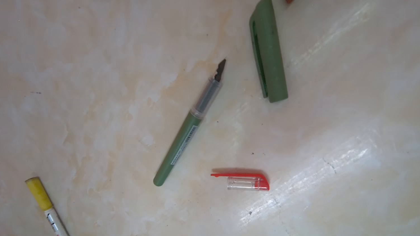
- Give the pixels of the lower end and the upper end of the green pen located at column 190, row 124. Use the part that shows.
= column 155, row 185 and column 227, row 61
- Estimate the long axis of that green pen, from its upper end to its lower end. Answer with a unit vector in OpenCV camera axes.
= [-0.53, 0.79, 0.30]
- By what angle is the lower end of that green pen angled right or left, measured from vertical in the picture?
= 30° left
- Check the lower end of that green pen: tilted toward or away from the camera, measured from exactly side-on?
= Away from the camera
